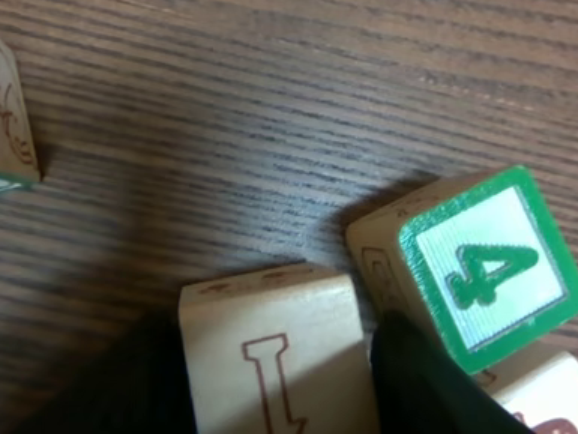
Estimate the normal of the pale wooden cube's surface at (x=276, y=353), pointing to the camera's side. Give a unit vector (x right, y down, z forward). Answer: [0.11, -0.03, -0.99]
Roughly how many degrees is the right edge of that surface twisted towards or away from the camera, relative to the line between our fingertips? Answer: Away from the camera by 3°
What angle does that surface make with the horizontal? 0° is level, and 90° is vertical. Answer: 4°
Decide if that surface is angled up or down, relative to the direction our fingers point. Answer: Up
